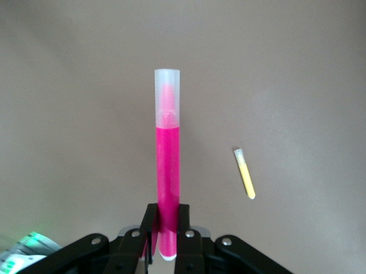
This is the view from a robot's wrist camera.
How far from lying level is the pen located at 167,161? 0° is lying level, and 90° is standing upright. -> 14 degrees
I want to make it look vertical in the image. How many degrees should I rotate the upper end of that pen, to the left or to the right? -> turn it 1 degree to the right
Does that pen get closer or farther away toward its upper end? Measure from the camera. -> closer
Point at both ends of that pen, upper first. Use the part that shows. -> 166,69 and 169,260
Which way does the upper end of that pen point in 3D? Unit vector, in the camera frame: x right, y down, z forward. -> [0.00, -0.98, -0.18]
